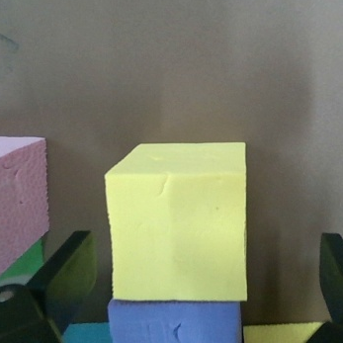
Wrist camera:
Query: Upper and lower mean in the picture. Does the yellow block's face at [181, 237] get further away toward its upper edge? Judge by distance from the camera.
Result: No
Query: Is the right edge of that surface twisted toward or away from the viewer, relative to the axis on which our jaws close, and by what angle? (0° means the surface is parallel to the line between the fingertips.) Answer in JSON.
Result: {"direction": "away", "degrees": 6}
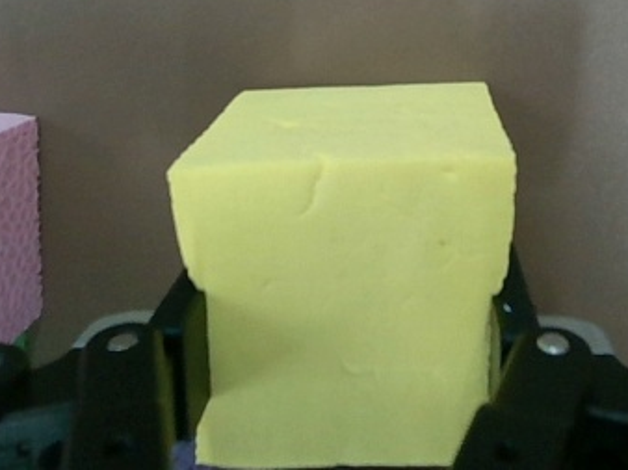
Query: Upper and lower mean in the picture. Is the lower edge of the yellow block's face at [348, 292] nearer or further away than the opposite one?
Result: Further away
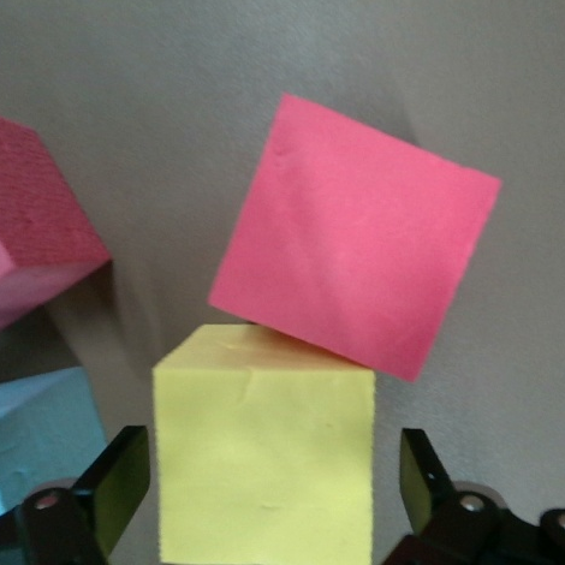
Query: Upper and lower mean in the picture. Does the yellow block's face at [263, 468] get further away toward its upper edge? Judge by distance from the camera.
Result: No
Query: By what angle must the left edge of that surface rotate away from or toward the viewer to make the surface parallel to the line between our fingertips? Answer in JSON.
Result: {"turn": "toward", "degrees": 2}
